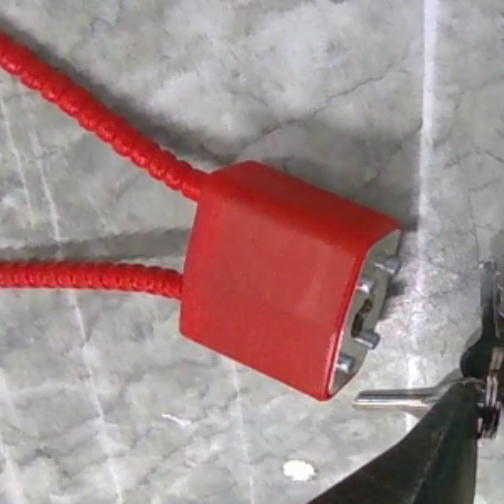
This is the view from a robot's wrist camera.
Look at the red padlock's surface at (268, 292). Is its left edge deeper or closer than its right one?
Deeper

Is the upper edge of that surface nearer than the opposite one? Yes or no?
Yes

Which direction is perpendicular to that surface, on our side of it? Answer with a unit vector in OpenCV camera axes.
x=-0.54, y=0.27, z=-0.80

